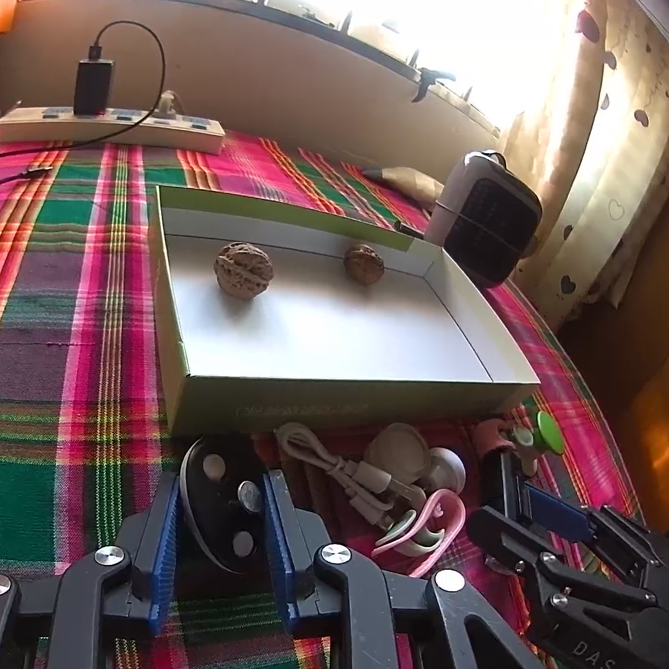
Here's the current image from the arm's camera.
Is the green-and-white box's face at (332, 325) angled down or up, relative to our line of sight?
Up

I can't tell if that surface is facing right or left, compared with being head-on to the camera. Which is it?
Right

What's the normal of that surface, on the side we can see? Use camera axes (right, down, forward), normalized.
(0.46, -0.67, -0.59)

